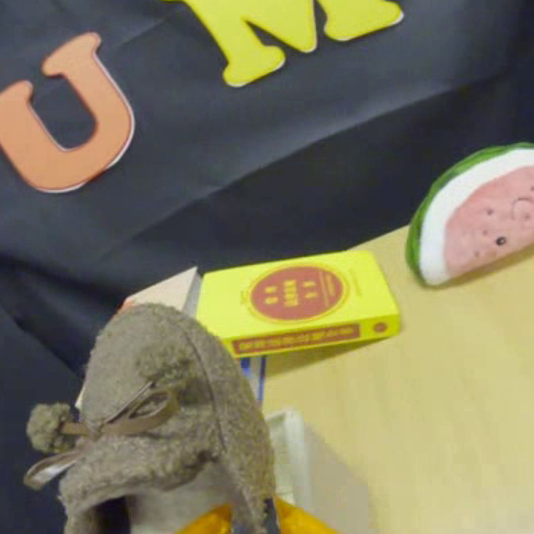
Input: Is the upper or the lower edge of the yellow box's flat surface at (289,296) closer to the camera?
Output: The lower edge
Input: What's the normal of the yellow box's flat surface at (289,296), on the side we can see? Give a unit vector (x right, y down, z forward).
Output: x=-0.18, y=-0.80, z=-0.58
